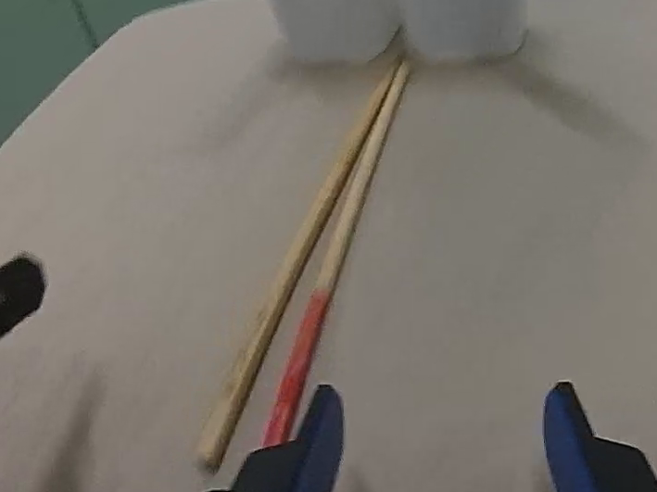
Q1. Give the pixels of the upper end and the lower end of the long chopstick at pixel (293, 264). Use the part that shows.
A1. (395, 67) and (205, 467)

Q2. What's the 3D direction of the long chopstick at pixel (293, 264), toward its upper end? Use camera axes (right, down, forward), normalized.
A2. x=0.32, y=-0.71, z=0.62

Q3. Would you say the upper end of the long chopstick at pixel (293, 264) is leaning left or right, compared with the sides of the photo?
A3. Right.

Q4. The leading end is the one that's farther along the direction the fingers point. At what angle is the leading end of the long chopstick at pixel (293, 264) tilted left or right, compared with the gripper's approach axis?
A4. 13° right.

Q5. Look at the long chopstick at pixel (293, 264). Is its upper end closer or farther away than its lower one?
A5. Farther away.

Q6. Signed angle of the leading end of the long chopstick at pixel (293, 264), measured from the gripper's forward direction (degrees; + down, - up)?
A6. -33

